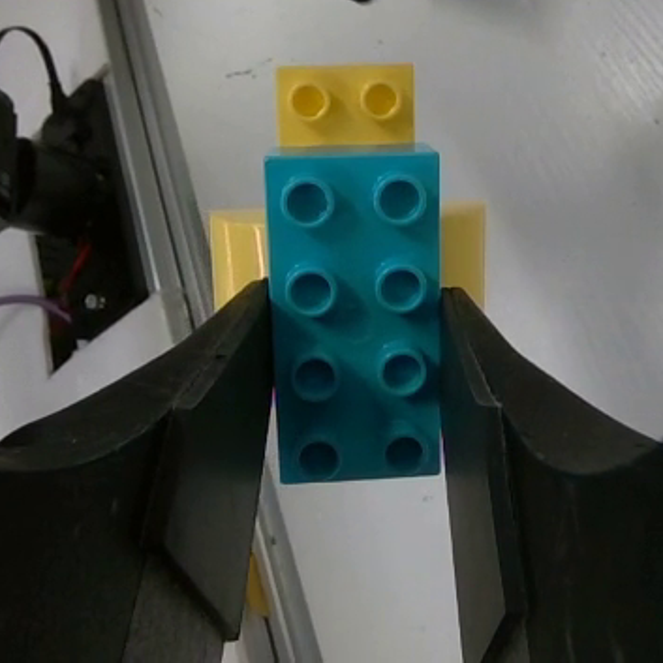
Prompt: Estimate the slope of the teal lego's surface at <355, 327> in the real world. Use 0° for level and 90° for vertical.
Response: 41 degrees

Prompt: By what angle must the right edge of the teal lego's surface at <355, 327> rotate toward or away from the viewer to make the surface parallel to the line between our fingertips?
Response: turn it toward the viewer by 3 degrees

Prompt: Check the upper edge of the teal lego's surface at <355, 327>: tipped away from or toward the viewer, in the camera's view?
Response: toward

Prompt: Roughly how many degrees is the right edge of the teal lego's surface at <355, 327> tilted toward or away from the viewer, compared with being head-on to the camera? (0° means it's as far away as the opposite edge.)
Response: 0 degrees

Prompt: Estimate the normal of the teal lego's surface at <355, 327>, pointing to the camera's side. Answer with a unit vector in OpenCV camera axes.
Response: [-0.03, 0.25, -0.97]

